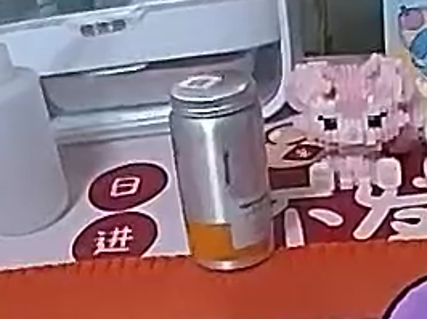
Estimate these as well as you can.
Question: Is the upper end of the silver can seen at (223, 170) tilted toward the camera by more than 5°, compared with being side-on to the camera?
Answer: Yep

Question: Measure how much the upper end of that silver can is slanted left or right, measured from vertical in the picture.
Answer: 8° left

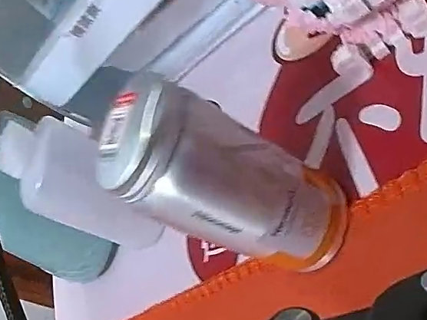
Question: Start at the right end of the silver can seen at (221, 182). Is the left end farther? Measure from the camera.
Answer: Nope

